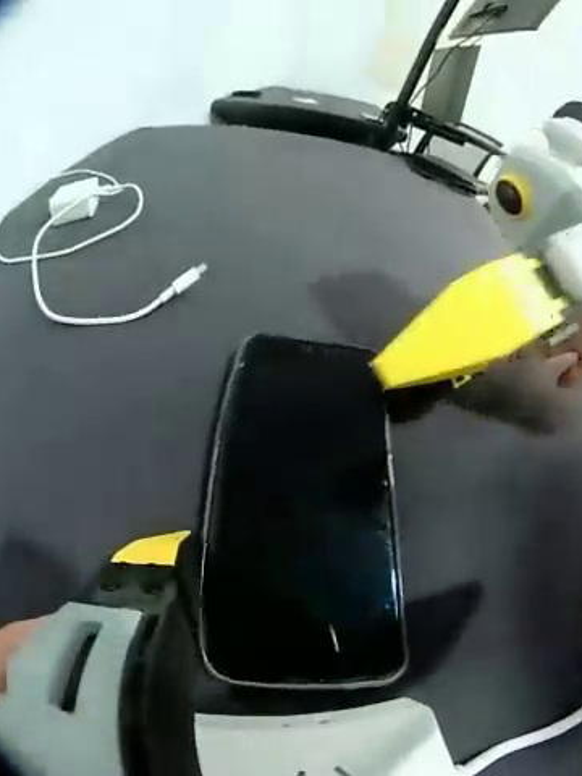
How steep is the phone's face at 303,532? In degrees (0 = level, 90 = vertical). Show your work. Normal (right, down, forward): [0.10, -0.58, -0.81]
Up: [0.11, -0.60, -0.79]
Result: 1°.
